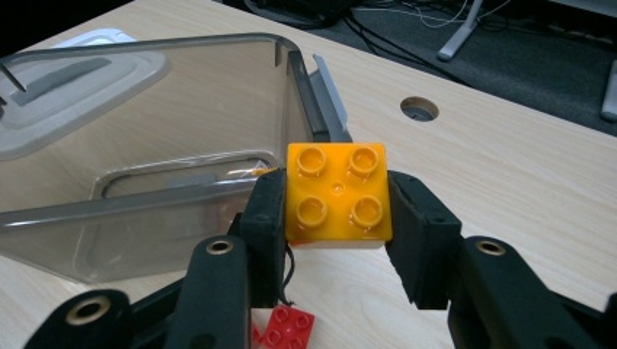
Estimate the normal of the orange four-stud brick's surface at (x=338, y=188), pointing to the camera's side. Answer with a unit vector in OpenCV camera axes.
x=-0.04, y=-0.33, z=-0.94

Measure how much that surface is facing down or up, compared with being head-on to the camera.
up by 17 deg

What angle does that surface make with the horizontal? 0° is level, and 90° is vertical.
19 deg

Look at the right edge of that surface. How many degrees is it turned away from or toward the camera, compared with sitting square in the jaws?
toward the camera by 3 deg

